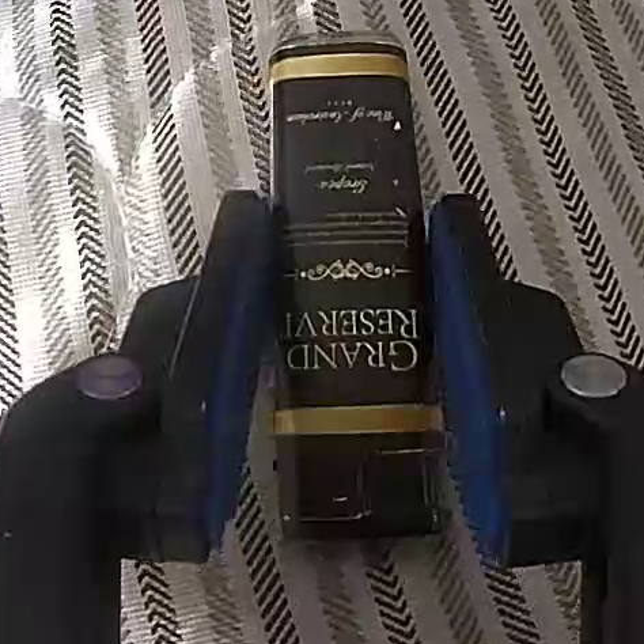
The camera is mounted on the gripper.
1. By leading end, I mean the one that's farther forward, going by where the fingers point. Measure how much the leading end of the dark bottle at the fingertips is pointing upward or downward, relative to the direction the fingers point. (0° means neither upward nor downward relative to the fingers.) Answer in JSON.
{"direction": "up", "degrees": 46}
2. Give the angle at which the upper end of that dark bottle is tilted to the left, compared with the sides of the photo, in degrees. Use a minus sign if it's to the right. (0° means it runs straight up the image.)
2
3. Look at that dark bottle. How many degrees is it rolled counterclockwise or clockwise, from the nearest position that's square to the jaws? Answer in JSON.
{"direction": "CCW", "degrees": 3}
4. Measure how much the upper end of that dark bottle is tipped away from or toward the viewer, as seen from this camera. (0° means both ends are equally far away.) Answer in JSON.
{"direction": "away", "degrees": 11}
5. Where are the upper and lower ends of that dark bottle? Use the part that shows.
(345, 34) and (365, 539)
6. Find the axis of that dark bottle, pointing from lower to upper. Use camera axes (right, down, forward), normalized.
(-0.03, -0.99, 0.13)
